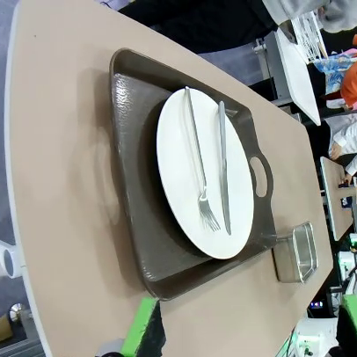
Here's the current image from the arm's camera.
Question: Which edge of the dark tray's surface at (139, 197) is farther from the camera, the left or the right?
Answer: Right

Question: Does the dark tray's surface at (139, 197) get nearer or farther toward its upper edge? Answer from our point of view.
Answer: Farther

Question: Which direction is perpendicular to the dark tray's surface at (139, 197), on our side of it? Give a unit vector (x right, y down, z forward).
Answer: (0.74, -0.22, -0.64)

